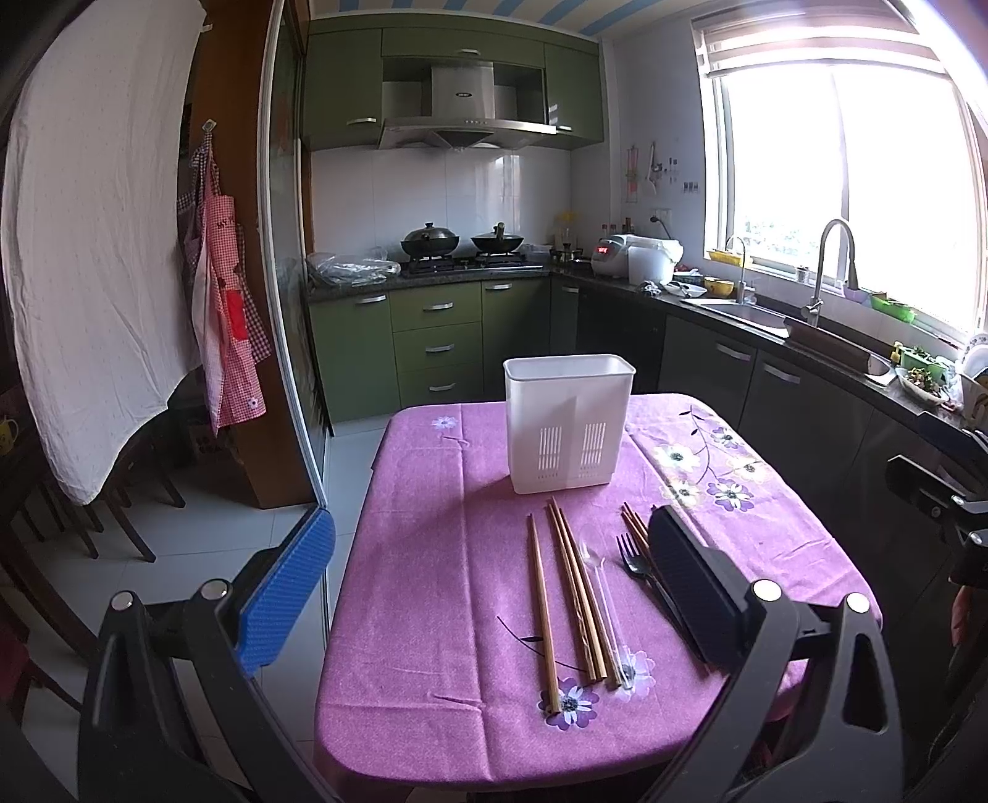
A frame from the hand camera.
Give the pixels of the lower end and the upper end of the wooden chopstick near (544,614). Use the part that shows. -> (555,713) and (531,514)
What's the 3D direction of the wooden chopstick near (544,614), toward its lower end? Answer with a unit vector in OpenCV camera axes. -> (0.01, 0.44, -0.90)
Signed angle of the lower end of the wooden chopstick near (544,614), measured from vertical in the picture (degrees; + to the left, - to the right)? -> -7
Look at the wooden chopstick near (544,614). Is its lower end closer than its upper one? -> Yes
